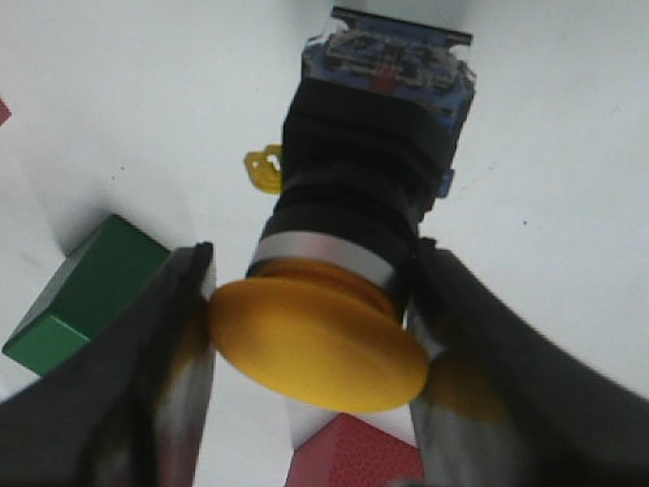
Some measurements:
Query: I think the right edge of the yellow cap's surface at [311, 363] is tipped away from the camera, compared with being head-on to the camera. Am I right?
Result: No.
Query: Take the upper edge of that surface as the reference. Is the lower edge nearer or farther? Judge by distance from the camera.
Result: Farther.
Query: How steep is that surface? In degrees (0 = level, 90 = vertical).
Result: 2°.
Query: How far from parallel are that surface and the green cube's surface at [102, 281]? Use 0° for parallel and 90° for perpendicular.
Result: 88°.
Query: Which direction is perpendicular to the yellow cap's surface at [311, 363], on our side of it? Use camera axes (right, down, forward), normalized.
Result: x=-0.26, y=0.71, z=-0.65
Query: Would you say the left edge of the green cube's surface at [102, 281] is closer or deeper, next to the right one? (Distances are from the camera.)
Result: Closer.
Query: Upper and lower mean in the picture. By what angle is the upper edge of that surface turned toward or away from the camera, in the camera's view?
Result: 24° away from the camera.
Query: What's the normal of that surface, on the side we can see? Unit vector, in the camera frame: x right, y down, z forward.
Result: x=0.62, y=-0.43, z=-0.66
